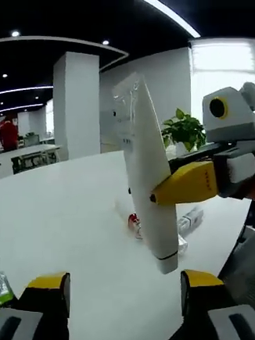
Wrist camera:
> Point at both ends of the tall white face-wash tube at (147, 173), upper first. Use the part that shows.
(123, 75) and (163, 273)
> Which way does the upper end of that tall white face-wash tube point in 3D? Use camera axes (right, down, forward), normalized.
x=-0.23, y=-0.94, z=-0.24
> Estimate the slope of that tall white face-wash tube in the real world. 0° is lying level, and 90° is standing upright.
77 degrees.
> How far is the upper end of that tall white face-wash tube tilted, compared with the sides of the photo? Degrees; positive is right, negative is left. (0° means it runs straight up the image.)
-11
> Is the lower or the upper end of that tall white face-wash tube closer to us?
Upper.
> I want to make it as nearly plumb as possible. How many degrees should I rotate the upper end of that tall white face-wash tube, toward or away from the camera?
Turn it 1 degree away from the camera.
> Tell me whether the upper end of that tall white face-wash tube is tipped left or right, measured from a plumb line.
Left.
